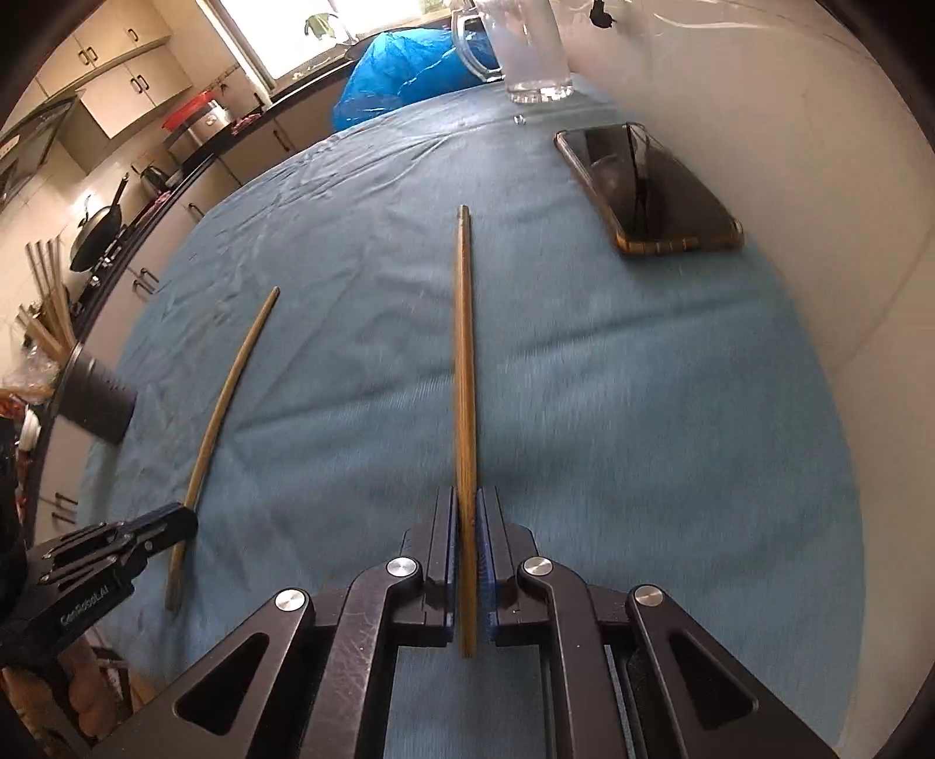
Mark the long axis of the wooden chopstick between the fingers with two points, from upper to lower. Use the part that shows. (461, 205) and (469, 657)
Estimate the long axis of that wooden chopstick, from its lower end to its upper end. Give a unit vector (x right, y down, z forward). x=-0.02, y=-0.86, z=0.51
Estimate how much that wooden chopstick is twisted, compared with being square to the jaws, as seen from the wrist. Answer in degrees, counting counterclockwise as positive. 1
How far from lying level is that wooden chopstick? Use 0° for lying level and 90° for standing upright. 0 deg
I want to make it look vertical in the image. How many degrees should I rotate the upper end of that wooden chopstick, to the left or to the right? turn it right by 1 deg
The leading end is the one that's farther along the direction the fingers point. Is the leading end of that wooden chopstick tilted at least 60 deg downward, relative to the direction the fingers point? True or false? false
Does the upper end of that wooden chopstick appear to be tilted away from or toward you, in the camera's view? away
